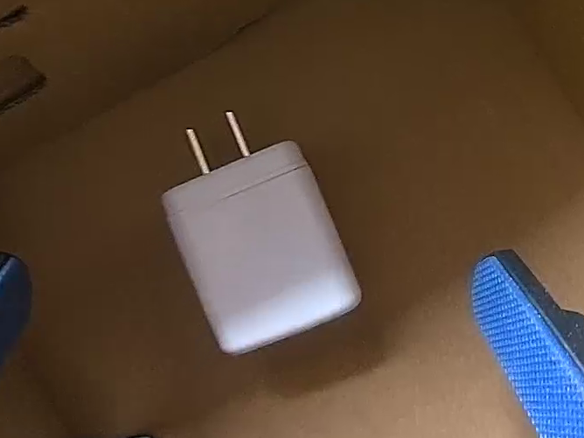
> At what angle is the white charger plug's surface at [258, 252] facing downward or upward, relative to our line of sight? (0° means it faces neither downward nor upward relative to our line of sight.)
6 deg down
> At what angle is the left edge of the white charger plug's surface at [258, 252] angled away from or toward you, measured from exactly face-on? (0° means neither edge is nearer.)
5 deg away
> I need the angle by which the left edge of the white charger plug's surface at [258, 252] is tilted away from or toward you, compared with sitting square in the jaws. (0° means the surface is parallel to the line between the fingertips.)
7 deg away
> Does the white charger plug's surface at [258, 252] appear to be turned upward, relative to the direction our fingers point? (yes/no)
yes
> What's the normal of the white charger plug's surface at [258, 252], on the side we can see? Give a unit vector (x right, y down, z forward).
[-0.02, 0.04, -1.00]
